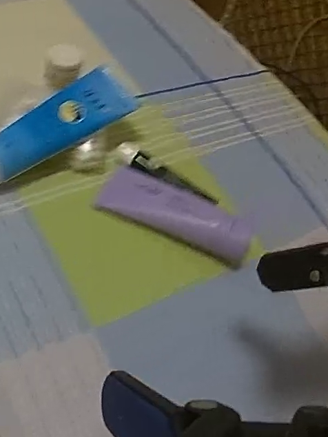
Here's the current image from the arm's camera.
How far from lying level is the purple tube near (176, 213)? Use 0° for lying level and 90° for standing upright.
11 deg
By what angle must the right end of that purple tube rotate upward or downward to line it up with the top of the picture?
turn it up by 27 deg
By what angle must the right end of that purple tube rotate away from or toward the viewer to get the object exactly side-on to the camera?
turn it away from the viewer by 13 deg
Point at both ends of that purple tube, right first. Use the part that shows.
(247, 250) and (104, 178)
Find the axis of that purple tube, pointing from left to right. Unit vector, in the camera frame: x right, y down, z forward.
[0.87, 0.43, -0.23]
